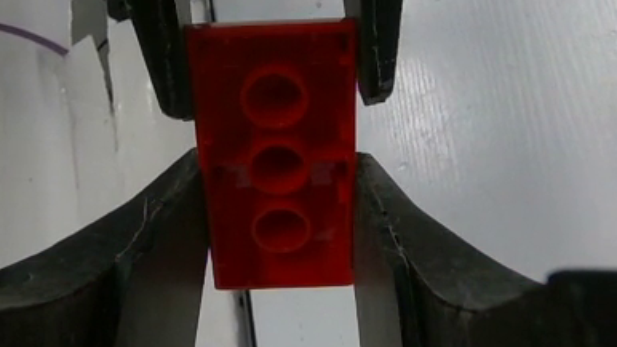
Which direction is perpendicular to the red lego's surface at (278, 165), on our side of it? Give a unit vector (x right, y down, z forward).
x=0.02, y=0.53, z=-0.85
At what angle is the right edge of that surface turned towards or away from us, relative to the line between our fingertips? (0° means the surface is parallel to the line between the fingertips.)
1 degree away from us.
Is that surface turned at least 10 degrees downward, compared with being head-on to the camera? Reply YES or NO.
YES
